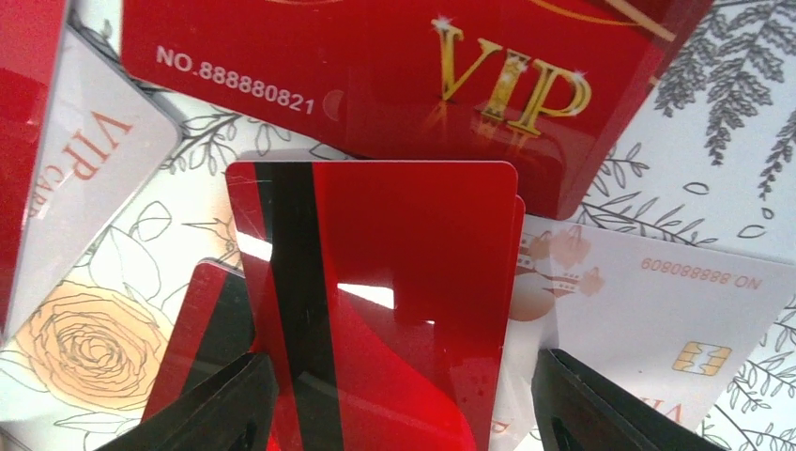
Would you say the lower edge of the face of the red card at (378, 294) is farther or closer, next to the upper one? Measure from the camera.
Farther
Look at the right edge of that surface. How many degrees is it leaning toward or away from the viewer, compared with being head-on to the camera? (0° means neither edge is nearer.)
Toward the viewer by 6 degrees
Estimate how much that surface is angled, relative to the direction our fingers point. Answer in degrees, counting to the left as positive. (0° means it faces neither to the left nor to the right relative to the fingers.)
1
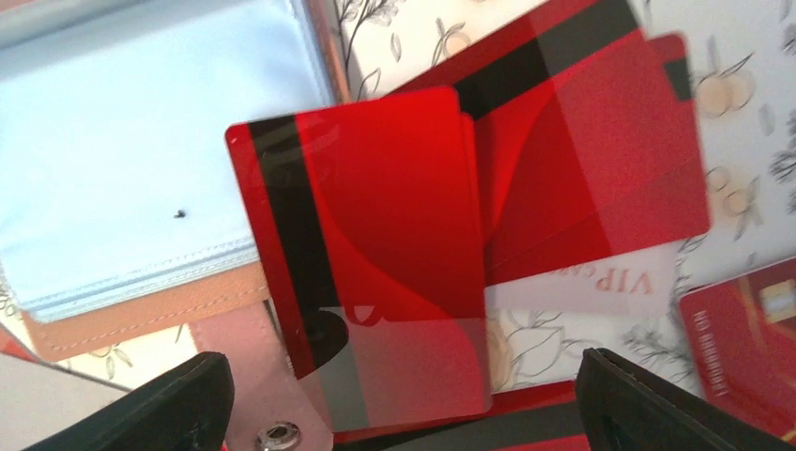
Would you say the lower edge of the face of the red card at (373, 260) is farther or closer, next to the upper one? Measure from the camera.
Farther
